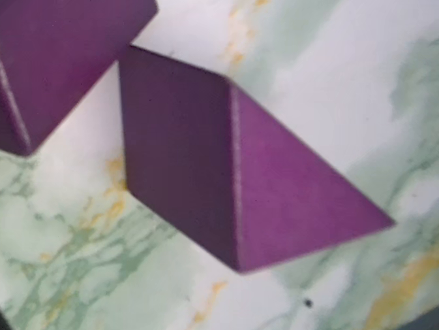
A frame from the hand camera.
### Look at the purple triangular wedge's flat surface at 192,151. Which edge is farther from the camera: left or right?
left

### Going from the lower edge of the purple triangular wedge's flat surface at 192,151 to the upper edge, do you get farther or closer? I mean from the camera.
closer

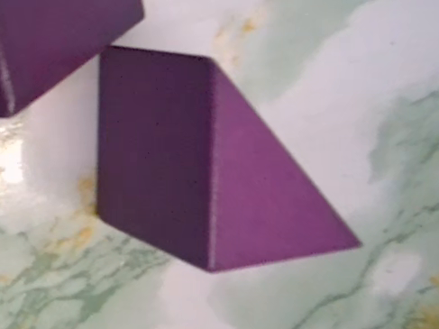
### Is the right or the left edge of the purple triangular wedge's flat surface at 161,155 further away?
left

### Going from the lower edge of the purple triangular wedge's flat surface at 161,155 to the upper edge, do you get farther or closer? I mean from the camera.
closer

